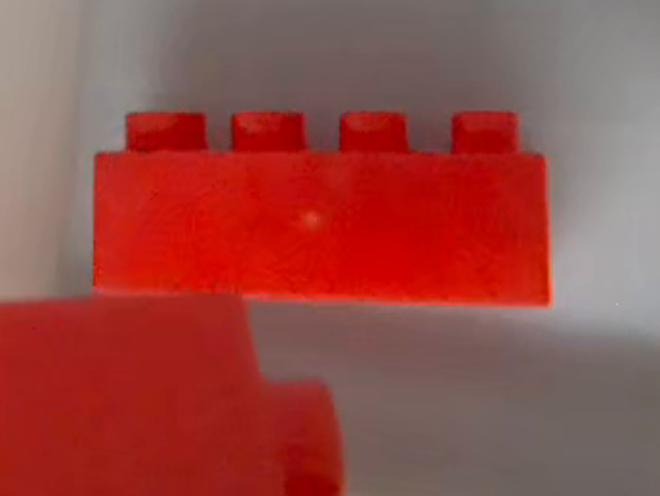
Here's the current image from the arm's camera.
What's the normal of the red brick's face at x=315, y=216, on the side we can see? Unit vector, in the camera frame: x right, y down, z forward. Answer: (-0.05, 0.12, -0.99)
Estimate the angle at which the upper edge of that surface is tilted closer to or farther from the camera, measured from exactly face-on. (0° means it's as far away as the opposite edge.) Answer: 5° closer to the camera.
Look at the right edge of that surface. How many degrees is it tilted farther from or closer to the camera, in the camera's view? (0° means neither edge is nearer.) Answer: 4° closer to the camera.
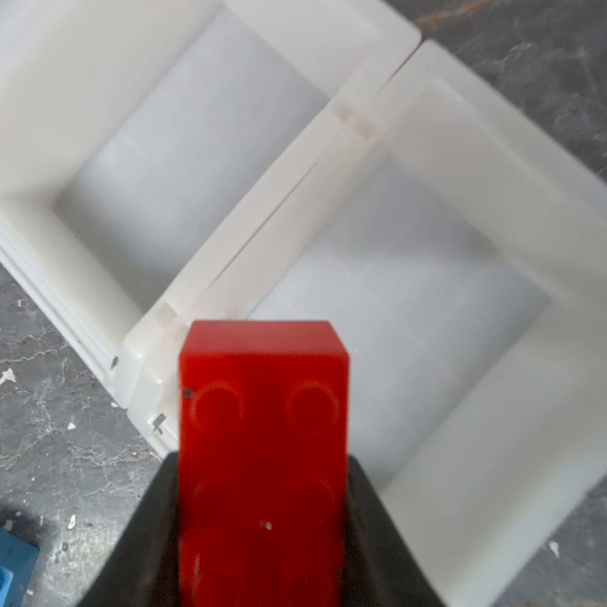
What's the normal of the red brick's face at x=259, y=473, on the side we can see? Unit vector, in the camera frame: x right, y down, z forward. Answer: (0.09, 0.19, -0.98)
